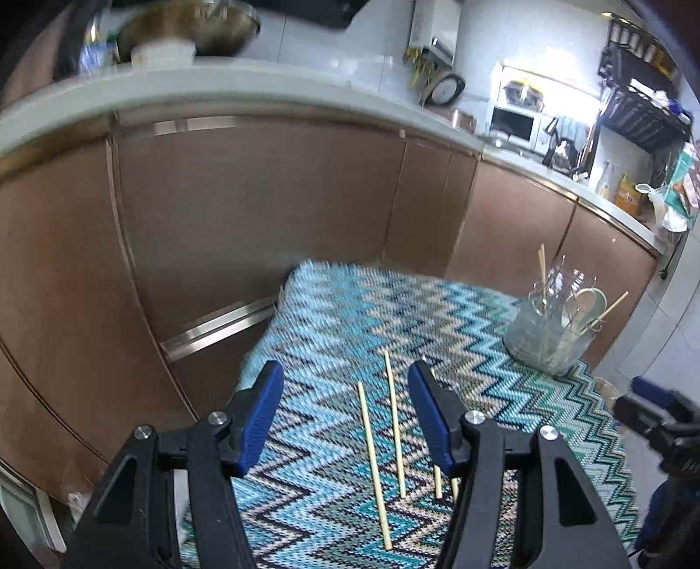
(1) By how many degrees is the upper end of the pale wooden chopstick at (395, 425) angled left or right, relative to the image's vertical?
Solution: 6 degrees left
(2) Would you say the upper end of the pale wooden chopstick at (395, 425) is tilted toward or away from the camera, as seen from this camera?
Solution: away
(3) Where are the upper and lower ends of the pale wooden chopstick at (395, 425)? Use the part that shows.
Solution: (386, 350) and (402, 498)
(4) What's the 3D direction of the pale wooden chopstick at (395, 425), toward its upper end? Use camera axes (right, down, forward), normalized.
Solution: [0.00, -0.53, 0.85]
